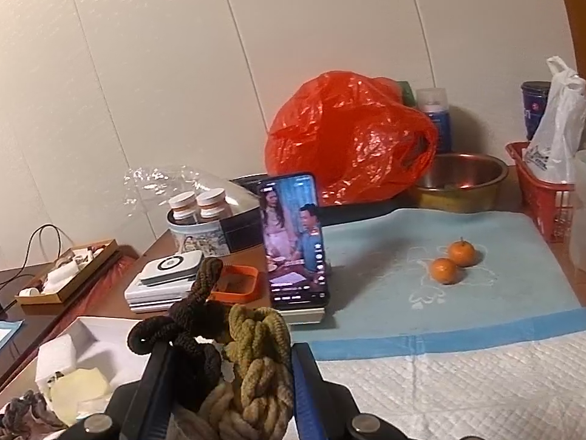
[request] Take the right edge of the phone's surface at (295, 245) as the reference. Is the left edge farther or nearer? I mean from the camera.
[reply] farther
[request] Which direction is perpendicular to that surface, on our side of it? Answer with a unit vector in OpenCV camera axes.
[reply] x=-0.23, y=-0.05, z=-0.97
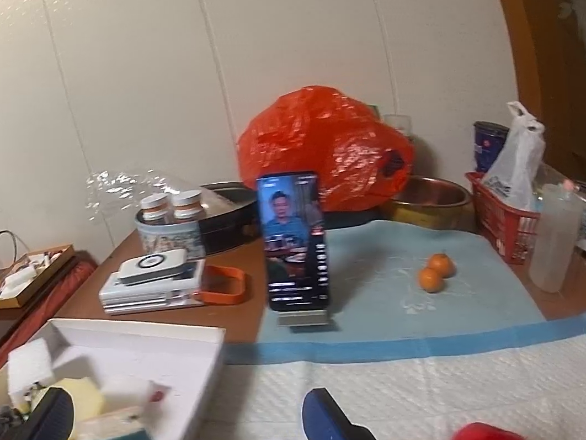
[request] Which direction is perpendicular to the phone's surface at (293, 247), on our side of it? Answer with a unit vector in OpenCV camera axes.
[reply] x=-0.02, y=-0.11, z=-0.99
